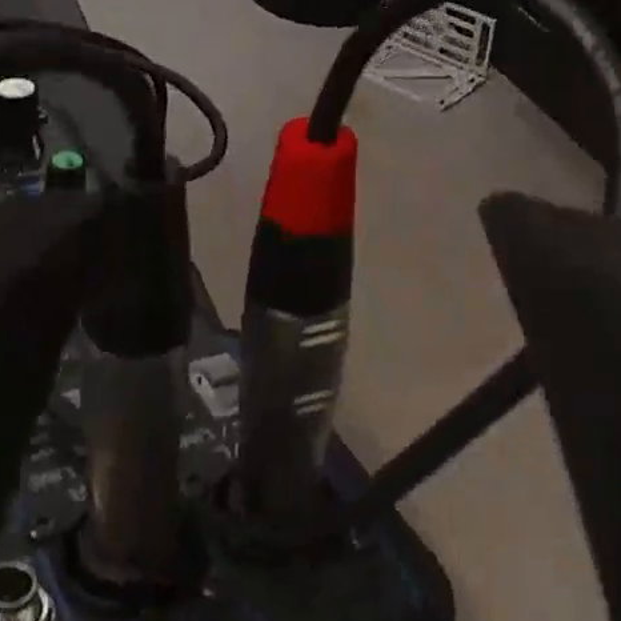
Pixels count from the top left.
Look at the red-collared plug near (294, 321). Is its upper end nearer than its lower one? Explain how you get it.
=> Ends: upper (315, 120); lower (271, 534)
Axis, lower to upper (right, down, forward): (0.10, -0.85, -0.52)
Result: yes
